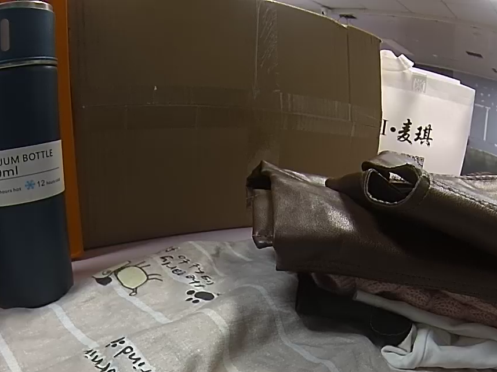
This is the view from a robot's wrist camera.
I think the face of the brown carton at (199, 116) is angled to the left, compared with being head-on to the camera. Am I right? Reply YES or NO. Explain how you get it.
Normal (right, down, forward): [0.59, 0.15, -0.80]
Result: NO
